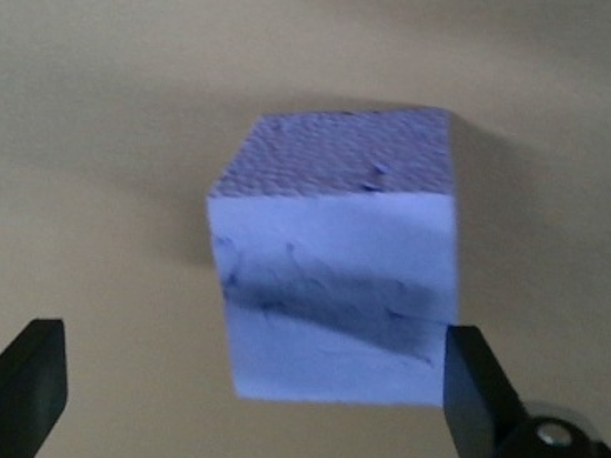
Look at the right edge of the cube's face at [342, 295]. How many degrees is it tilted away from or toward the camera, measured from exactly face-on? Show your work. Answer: Normal (right, down, forward): x=-0.14, y=0.48, z=-0.87
Result: 6 deg toward
